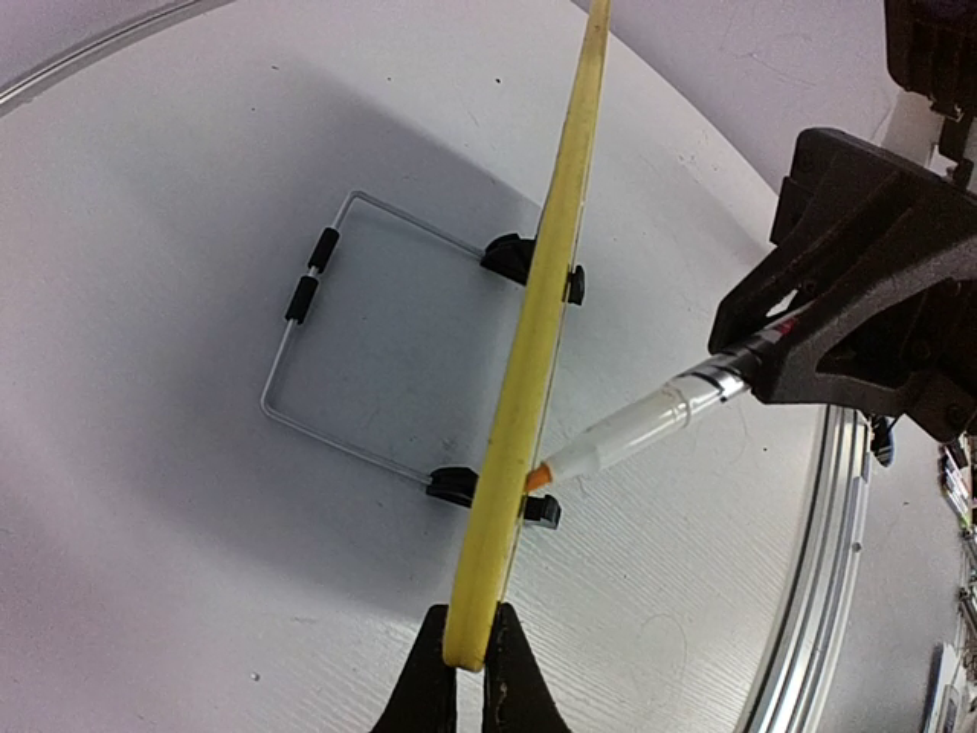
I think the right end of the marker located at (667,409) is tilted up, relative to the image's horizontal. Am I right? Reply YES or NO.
YES
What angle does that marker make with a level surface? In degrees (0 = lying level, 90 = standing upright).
19°
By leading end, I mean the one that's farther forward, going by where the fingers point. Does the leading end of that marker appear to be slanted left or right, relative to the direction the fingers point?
right
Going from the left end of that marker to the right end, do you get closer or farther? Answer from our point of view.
farther
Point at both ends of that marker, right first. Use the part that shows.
(803,317) and (526,492)
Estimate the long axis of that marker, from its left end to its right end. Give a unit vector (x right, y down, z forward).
[0.87, -0.43, 0.24]
